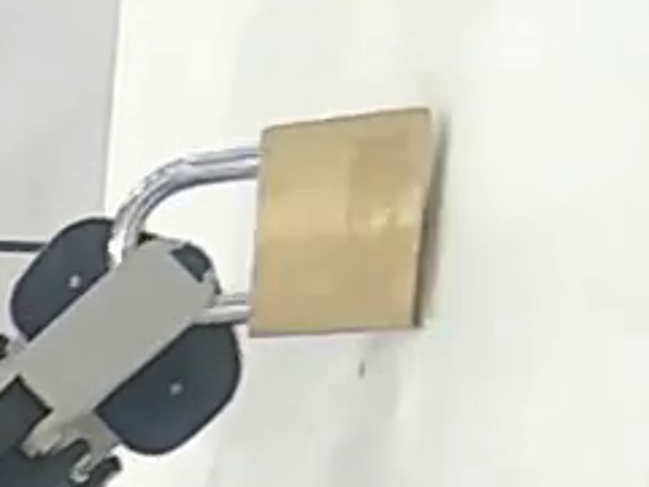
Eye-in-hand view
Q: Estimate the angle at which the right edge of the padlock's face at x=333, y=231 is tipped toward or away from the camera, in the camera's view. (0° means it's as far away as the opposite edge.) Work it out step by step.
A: Normal (right, down, forward): [0.08, -0.06, -1.00]
Result: 5 degrees away
